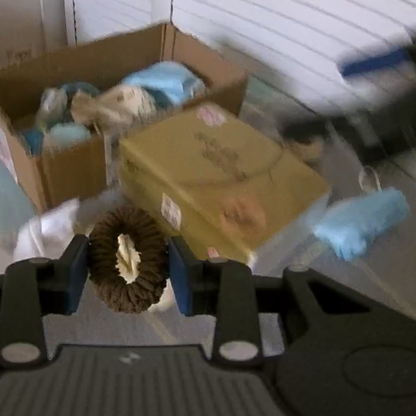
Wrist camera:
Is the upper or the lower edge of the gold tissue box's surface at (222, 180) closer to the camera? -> lower
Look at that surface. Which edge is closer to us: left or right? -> left
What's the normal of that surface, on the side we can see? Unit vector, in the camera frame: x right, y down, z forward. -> (0.15, -0.65, -0.75)
